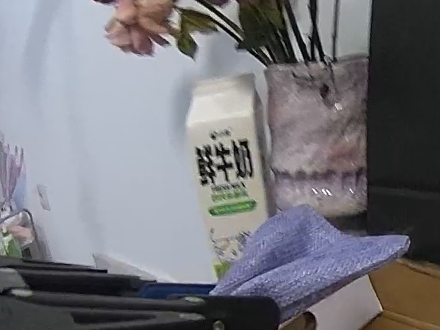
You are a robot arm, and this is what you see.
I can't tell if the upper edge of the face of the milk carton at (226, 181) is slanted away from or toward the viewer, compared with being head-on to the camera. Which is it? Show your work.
Normal (right, down, forward): x=-0.22, y=0.22, z=-0.95
Result: toward the viewer

